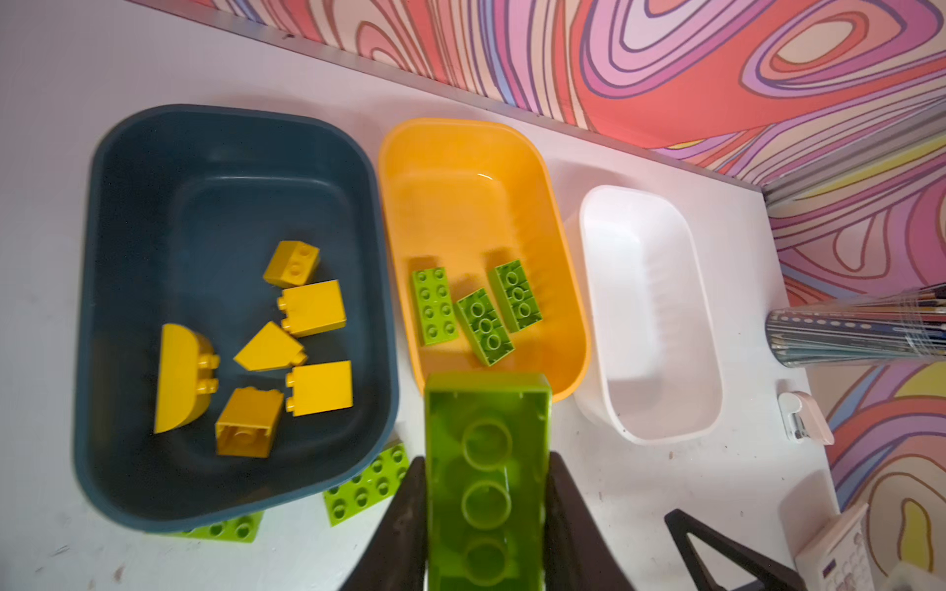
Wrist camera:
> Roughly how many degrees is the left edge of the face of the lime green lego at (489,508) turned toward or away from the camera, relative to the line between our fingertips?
1° away from the camera.
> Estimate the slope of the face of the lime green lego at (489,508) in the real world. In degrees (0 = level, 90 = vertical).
28°.
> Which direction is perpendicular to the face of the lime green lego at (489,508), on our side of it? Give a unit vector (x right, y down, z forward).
[-0.02, 0.05, -1.00]
